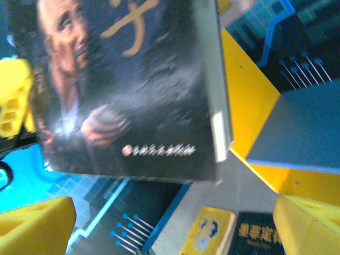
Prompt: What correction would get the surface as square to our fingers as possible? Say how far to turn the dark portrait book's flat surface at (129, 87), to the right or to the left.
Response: Turn it 29° right.

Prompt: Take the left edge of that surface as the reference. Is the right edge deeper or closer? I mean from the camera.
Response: Closer.

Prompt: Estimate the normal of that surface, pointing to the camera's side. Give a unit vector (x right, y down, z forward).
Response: (-0.49, 0.19, -0.85)

